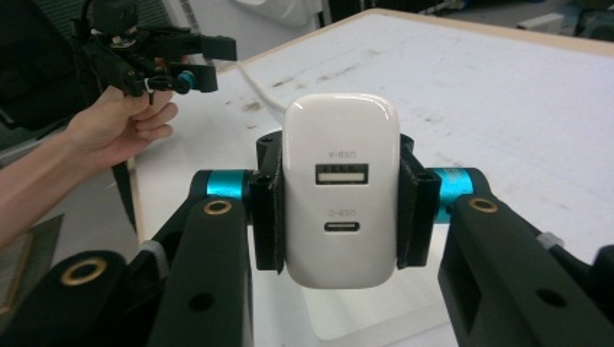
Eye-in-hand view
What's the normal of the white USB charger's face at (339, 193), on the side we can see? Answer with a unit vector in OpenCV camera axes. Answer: x=-0.04, y=0.13, z=-0.99
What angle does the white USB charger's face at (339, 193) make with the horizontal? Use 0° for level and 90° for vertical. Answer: 58°
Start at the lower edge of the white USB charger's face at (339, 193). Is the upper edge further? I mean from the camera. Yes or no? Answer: No
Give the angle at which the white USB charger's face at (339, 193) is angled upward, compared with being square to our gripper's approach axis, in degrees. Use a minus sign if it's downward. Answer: 10
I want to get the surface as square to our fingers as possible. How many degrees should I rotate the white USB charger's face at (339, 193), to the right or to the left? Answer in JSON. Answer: {"turn": "right", "degrees": 3}
